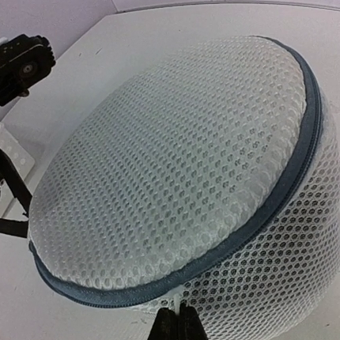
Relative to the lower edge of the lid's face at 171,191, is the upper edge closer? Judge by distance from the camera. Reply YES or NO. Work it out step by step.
Normal (right, down, forward): [-0.48, -0.52, -0.70]
Result: NO
